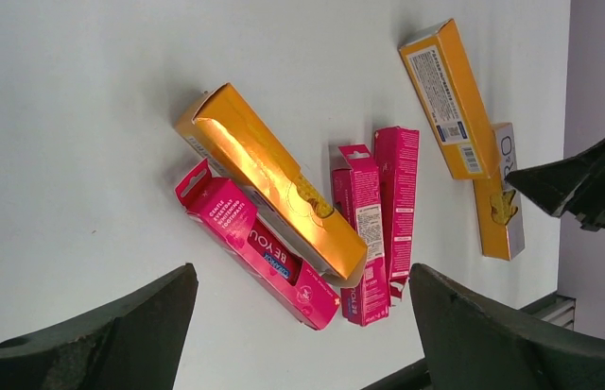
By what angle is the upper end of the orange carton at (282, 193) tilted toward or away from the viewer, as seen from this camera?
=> Toward the viewer by 25 degrees
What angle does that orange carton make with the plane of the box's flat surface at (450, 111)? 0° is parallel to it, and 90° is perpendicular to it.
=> 7 degrees
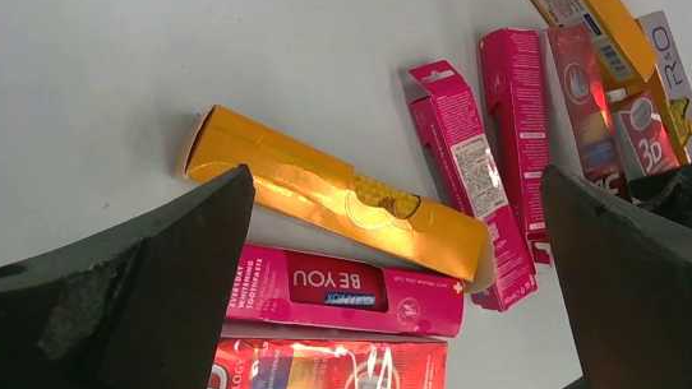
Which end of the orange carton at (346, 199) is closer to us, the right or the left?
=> The left end
